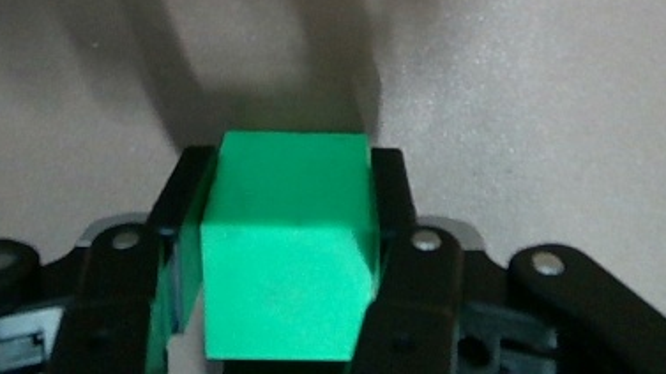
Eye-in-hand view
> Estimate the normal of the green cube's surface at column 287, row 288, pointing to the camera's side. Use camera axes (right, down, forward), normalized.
(0.01, 0.50, -0.87)
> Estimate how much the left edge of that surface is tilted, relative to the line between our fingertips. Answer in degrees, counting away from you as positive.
-1
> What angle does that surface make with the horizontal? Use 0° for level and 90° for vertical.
7°
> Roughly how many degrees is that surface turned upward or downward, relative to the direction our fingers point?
7° down
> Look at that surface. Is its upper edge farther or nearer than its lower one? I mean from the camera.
Nearer
